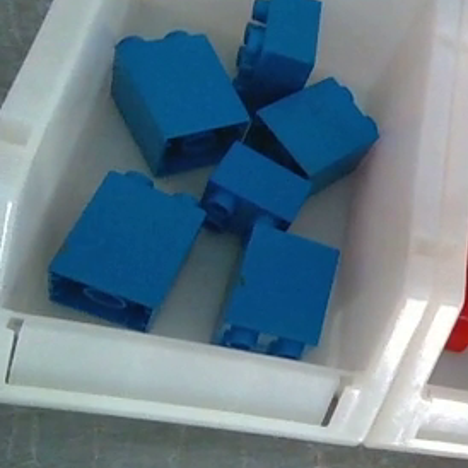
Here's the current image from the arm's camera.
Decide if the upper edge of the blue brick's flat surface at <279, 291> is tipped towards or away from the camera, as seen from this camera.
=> away
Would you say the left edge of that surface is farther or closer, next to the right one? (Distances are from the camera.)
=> closer
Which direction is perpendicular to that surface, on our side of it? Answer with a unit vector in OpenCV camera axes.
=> x=0.19, y=-0.38, z=-0.91
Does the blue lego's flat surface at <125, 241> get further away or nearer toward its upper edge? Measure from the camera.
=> further away
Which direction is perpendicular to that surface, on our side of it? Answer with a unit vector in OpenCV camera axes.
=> x=0.19, y=-0.37, z=-0.91
